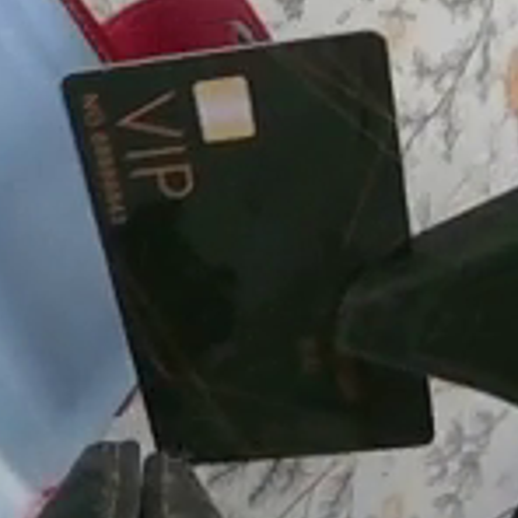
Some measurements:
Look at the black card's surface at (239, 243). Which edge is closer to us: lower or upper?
the upper edge

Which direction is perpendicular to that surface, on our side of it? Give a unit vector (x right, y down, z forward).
(-0.06, 0.53, -0.85)

